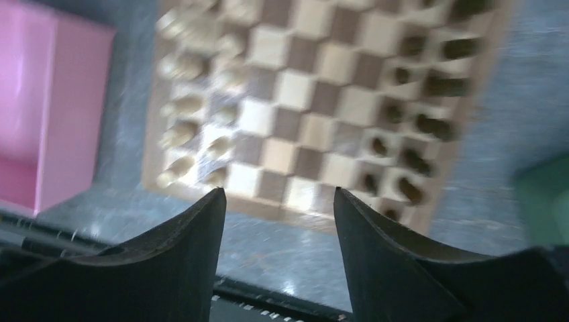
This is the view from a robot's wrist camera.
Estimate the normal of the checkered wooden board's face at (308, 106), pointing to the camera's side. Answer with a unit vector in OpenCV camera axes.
x=-0.06, y=0.26, z=-0.96
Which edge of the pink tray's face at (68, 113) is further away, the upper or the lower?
The lower edge.
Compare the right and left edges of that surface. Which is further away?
The right edge.
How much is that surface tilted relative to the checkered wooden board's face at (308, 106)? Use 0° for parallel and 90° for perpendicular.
89 degrees.
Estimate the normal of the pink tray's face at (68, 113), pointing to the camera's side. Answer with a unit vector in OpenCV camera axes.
x=0.95, y=0.30, z=0.05
